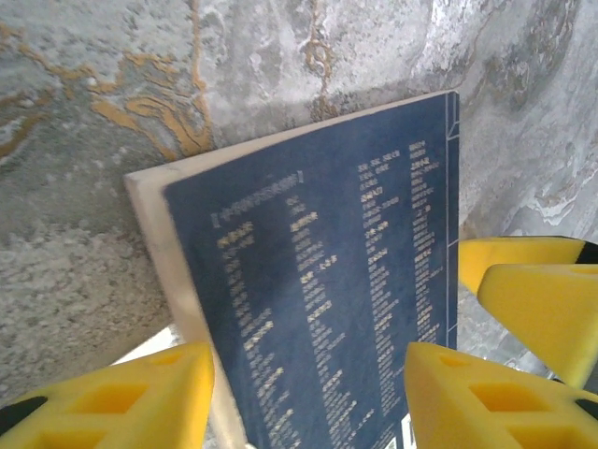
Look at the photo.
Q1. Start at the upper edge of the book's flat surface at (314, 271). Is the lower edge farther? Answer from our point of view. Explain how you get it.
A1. Normal (right, down, forward): (0.66, 0.18, -0.73)
Result: yes

